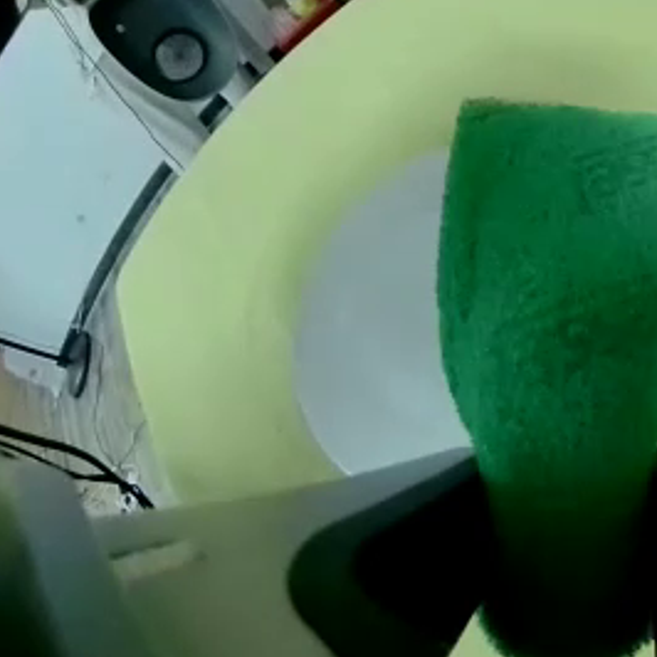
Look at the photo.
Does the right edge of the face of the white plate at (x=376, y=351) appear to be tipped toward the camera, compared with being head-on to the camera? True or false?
true
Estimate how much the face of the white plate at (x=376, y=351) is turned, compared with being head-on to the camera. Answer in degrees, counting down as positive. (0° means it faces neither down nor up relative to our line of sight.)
-11
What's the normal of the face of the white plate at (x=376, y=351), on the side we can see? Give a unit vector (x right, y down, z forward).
[-0.62, -0.22, -0.75]
